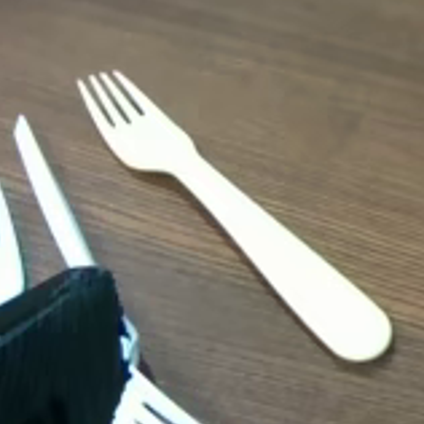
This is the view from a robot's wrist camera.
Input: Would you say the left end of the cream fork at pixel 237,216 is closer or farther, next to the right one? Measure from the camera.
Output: farther
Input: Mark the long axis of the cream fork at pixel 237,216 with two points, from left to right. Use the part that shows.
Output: 84,76 and 384,349
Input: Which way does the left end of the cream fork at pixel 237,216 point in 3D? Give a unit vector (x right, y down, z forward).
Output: (-0.60, -0.58, 0.55)
